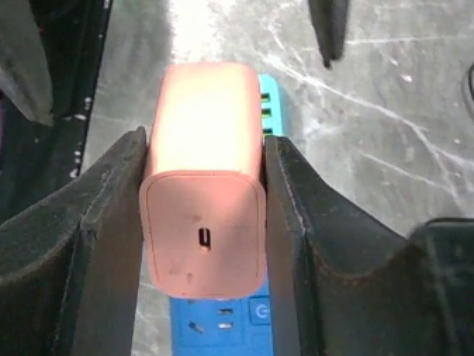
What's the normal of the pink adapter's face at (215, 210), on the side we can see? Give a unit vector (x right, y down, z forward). x=-0.02, y=0.68, z=-0.73
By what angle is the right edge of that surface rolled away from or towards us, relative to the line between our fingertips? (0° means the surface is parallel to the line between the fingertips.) 1° towards.
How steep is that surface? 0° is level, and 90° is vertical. 47°.
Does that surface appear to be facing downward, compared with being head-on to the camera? Yes.
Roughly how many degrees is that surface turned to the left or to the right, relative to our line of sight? 4° left.
